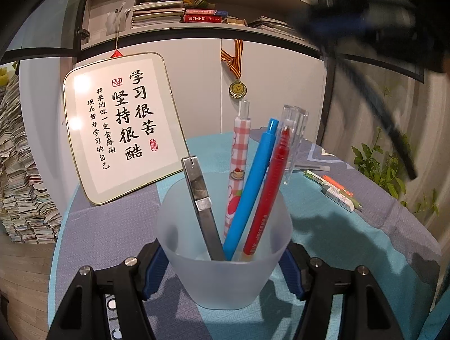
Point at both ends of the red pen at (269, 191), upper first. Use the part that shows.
(288, 127) and (247, 255)

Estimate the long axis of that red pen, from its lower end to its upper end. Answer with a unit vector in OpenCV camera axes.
x=0.19, y=-0.93, z=-0.31

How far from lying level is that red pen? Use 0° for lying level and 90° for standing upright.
74°.

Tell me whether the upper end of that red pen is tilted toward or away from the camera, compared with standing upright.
Away from the camera.

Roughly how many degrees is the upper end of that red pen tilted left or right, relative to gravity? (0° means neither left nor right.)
Right by 6°.

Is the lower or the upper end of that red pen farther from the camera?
The lower end.

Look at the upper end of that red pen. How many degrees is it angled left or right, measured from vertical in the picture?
Right by 18°.

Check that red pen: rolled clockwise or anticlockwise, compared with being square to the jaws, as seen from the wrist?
Clockwise.

